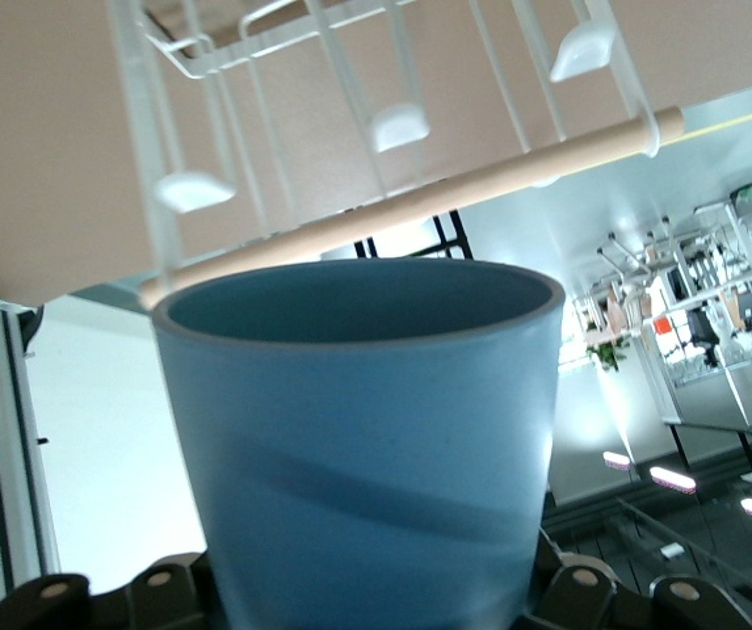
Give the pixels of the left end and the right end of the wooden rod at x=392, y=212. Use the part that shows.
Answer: x=138, y=294 and x=648, y=132
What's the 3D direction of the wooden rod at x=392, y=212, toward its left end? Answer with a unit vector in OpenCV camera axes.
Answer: [-0.95, 0.30, 0.12]
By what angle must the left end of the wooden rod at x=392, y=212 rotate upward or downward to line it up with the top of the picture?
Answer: Turn it upward by 18°.
